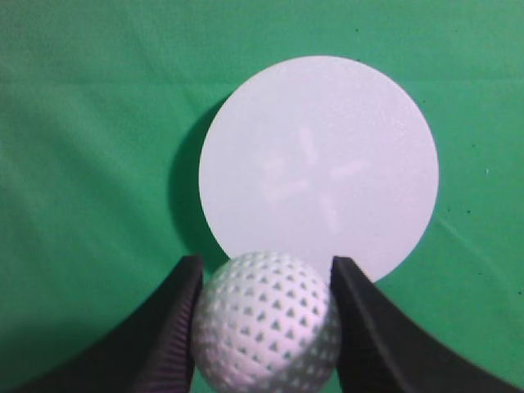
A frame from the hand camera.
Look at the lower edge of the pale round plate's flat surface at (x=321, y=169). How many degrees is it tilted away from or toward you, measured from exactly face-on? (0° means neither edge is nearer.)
2 deg away
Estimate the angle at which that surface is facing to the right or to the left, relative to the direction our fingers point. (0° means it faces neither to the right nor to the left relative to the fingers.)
2 deg left
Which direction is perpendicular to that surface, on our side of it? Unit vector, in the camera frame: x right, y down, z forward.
(-0.03, 0.10, -0.99)
